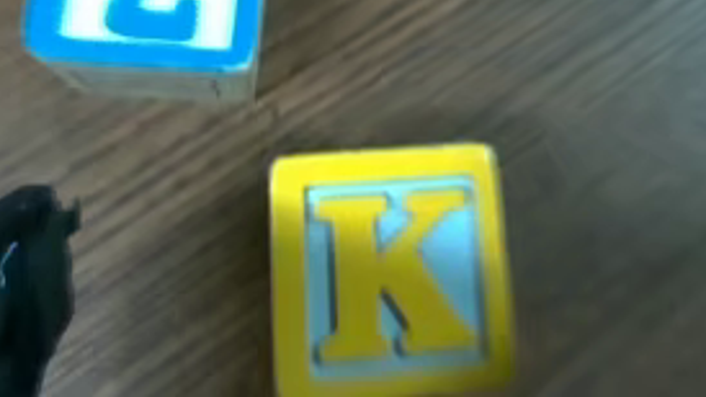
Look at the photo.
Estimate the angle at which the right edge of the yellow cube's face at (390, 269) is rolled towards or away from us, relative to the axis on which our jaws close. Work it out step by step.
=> Normal (right, down, forward): x=0.11, y=-0.02, z=-0.99
Line between the fingertips: x=1.00, y=0.02, z=-0.08
Result: Away from us by 10 deg.
